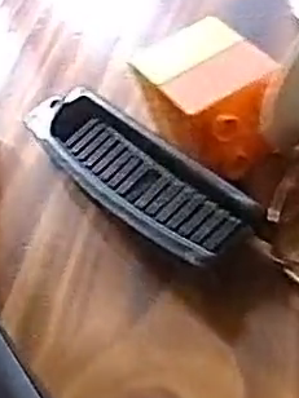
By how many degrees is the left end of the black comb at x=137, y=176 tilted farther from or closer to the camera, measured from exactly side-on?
farther by 48°

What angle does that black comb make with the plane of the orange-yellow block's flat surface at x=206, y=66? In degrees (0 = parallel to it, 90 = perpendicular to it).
4°

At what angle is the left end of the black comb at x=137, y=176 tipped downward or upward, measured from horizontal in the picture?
up by 38°

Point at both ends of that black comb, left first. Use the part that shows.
x=40, y=101 and x=233, y=253

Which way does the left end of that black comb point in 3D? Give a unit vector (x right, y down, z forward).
[-0.55, -0.46, 0.70]

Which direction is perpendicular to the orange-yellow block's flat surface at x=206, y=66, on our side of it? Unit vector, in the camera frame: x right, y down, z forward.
[-0.29, -0.63, -0.73]

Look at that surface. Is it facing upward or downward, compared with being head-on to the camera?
up

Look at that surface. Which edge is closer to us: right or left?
right

